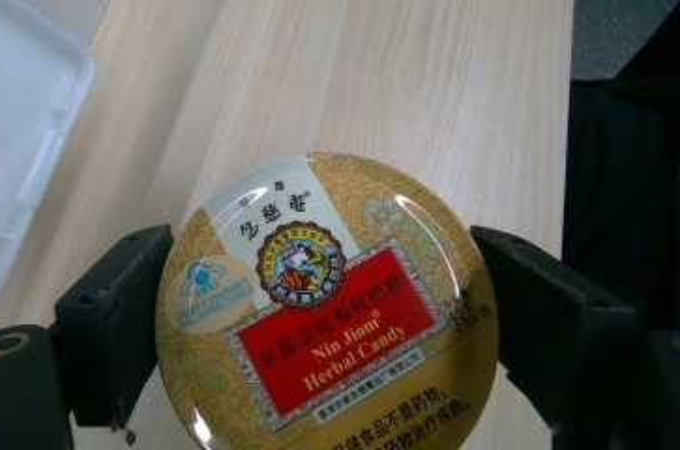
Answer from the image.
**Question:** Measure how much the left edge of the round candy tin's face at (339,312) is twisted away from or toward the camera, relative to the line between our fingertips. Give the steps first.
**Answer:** Normal (right, down, forward): [0.16, -0.15, -0.98]
Line between the fingertips: [0.99, 0.00, 0.14]
Result: Toward the camera by 1°

